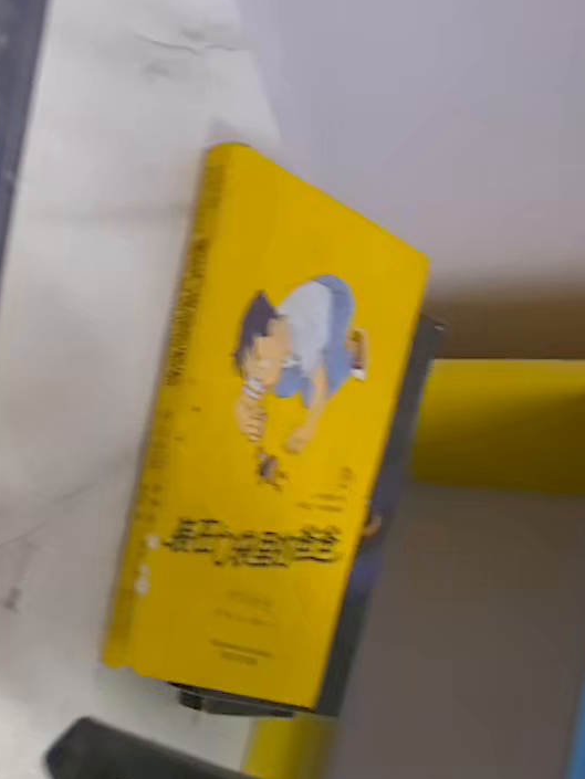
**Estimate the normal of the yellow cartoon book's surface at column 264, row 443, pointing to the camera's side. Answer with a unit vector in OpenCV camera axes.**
(0.87, 0.01, -0.49)

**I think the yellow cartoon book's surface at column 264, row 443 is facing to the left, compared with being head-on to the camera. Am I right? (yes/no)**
No

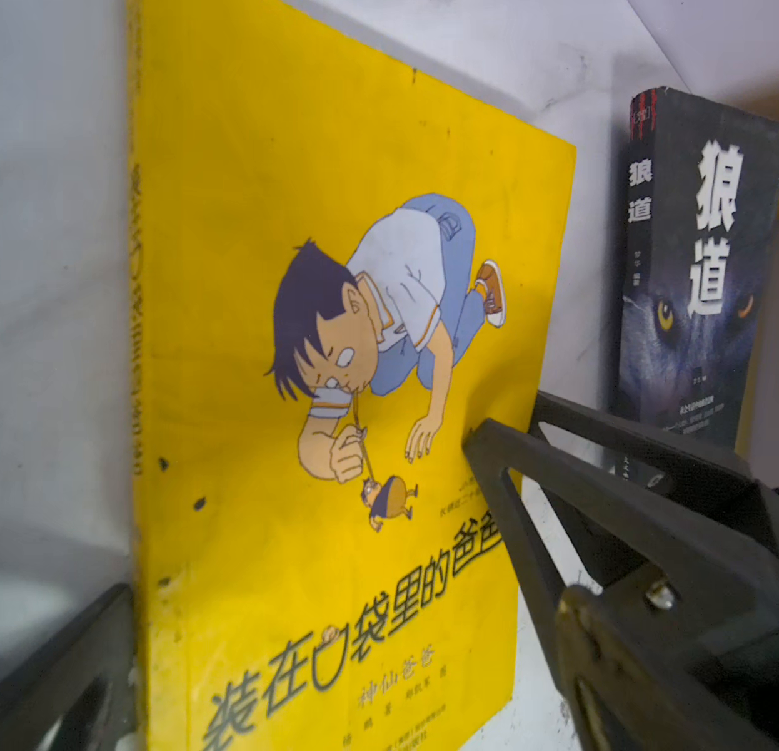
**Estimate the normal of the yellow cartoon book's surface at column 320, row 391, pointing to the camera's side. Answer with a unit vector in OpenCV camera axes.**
(0.66, 0.13, -0.74)

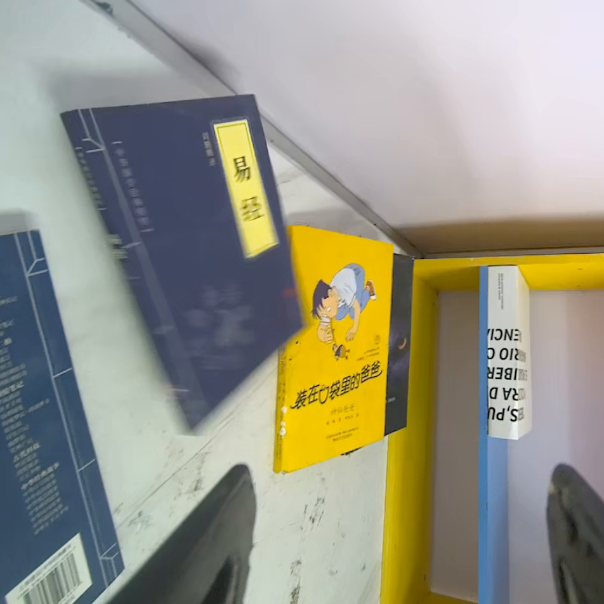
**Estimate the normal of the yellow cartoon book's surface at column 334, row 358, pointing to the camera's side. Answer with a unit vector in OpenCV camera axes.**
(0.64, 0.01, -0.77)

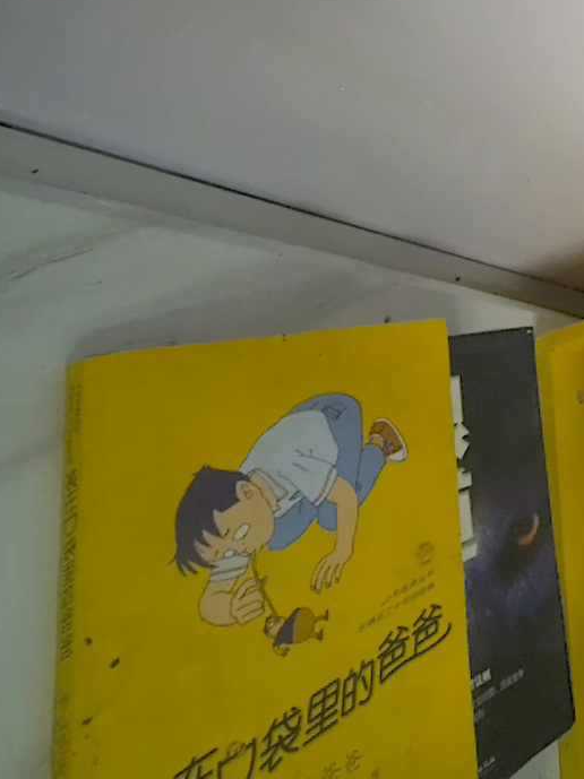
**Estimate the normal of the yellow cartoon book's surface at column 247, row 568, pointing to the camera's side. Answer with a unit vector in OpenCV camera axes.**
(0.42, -0.16, -0.89)

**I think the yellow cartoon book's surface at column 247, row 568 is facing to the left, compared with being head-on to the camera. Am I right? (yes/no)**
No

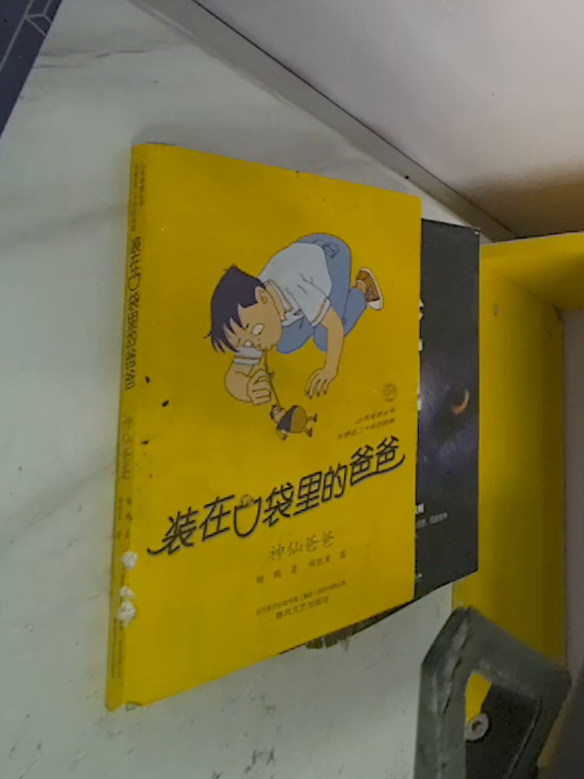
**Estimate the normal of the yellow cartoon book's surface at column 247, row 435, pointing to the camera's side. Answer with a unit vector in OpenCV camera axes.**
(0.57, -0.03, -0.82)

